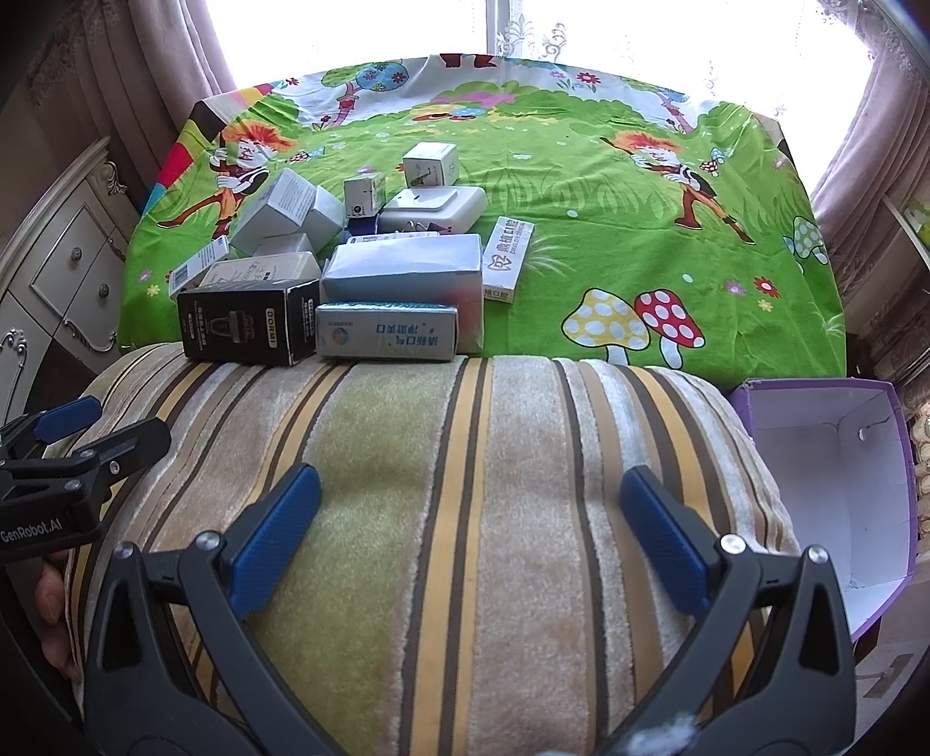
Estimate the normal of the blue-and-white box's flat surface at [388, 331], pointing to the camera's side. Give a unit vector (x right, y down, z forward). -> x=0.00, y=0.20, z=-0.98
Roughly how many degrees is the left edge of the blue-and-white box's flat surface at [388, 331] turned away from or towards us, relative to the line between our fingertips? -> 1 deg towards us.
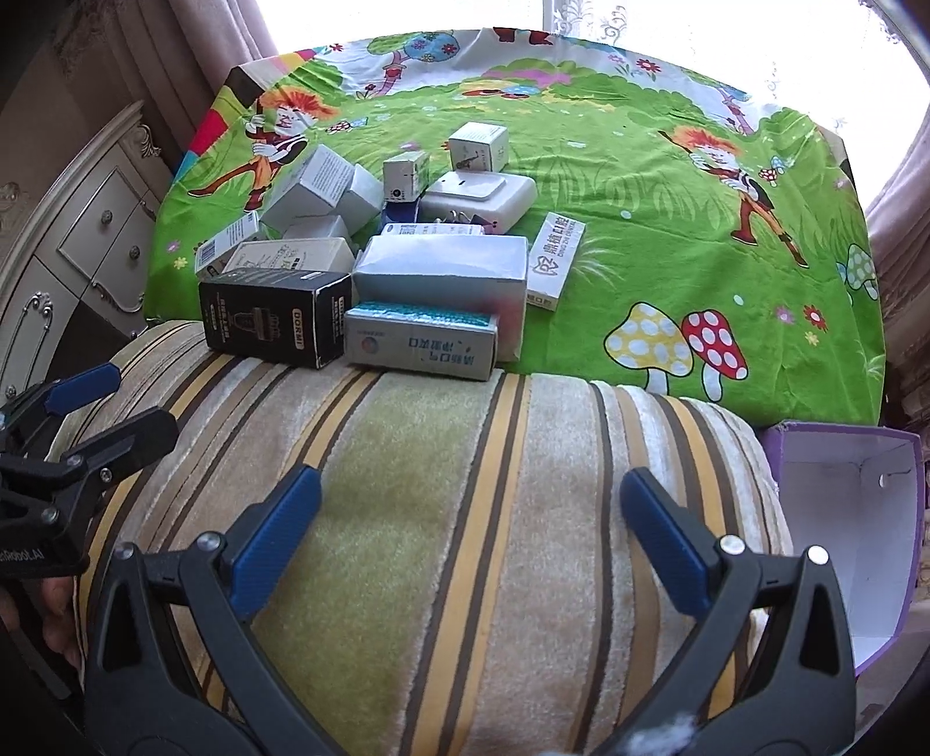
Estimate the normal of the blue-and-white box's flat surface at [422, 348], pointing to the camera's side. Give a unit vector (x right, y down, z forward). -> x=-0.10, y=0.29, z=-0.95
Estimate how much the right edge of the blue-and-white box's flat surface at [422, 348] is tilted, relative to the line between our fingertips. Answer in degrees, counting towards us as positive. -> 5
